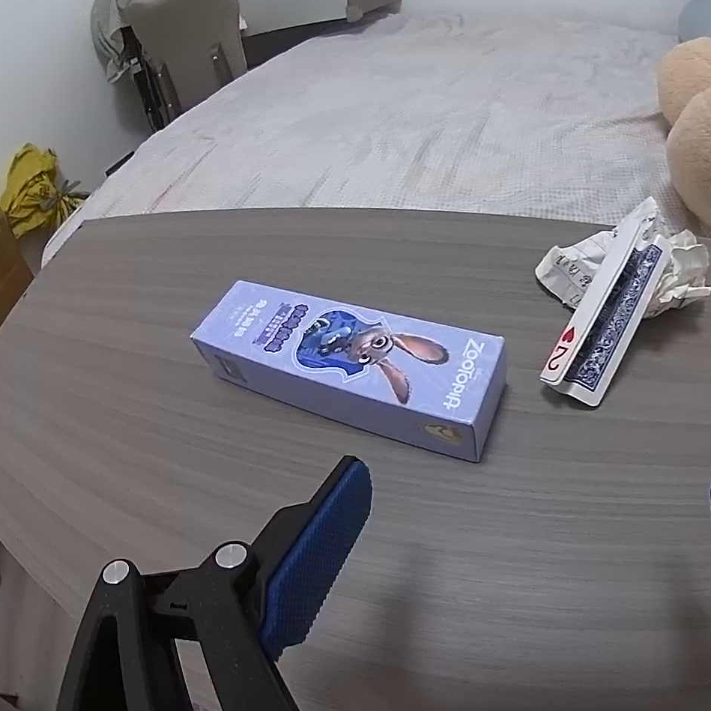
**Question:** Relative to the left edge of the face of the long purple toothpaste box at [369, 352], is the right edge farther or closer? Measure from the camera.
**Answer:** Closer.

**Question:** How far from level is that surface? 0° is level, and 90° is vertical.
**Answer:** 1°.

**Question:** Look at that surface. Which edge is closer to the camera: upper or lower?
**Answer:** The lower edge.

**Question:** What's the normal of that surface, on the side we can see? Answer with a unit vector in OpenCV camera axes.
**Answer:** [-0.25, -0.62, -0.74]

